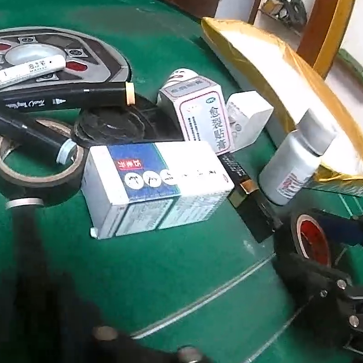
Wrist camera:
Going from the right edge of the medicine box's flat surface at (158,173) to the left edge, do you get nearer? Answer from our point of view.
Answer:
Yes.
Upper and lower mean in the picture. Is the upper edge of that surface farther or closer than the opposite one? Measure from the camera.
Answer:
Farther.
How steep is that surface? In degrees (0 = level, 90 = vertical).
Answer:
4 degrees.
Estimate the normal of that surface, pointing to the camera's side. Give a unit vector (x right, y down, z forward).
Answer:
(0.43, -0.58, -0.69)
